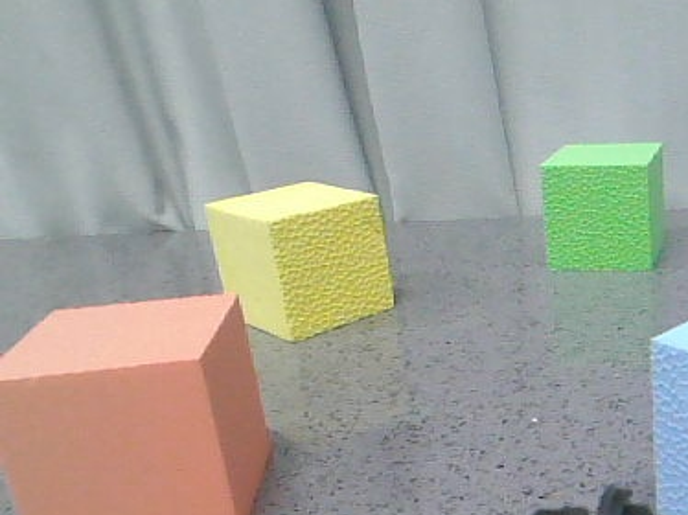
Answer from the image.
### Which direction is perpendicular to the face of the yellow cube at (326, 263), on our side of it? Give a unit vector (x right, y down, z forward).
(0.53, 0.15, -0.83)

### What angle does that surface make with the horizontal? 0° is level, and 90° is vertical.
90 degrees

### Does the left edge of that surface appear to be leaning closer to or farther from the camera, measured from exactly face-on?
closer to the camera

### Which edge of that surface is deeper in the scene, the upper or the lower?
the lower edge

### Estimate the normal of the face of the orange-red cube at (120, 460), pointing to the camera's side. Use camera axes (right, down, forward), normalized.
(-0.06, 0.28, -0.96)

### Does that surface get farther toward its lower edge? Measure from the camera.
yes

